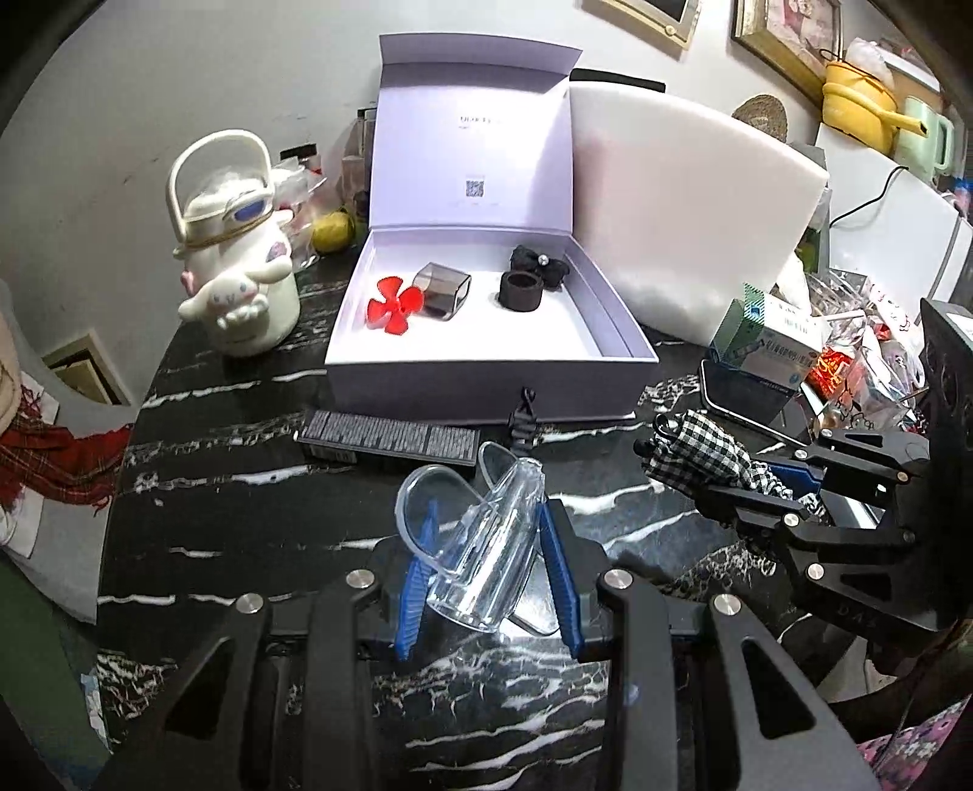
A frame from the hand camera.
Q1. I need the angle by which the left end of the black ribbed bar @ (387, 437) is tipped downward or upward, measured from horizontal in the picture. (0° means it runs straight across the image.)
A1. up by 8 deg

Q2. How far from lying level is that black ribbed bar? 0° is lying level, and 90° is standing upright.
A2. 0 deg

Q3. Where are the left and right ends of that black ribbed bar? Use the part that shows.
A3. (296, 424) and (478, 449)

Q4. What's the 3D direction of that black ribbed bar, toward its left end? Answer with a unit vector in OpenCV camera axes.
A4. (-0.99, -0.12, -0.01)

